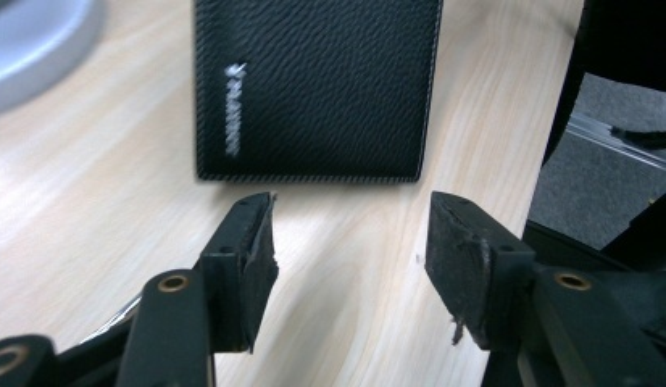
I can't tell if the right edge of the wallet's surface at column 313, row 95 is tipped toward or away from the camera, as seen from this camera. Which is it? Away
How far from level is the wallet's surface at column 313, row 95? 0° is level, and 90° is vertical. 42°
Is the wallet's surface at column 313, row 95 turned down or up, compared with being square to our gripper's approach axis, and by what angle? Up by 6°
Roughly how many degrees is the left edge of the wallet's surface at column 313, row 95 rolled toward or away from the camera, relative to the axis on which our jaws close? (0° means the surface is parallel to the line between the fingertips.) Toward by 13°
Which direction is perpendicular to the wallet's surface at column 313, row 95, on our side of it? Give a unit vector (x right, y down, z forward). x=0.24, y=0.20, z=-0.95
